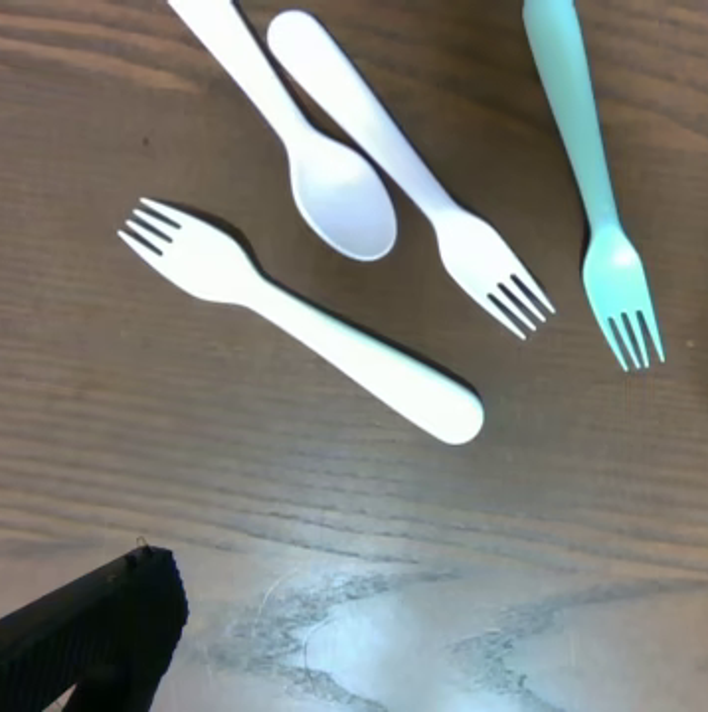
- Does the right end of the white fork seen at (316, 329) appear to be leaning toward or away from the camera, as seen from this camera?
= toward
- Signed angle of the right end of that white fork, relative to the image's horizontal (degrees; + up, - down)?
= -31
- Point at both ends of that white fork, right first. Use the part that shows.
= (480, 428) and (130, 216)
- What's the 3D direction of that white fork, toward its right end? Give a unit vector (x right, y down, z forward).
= [0.85, 0.52, -0.08]
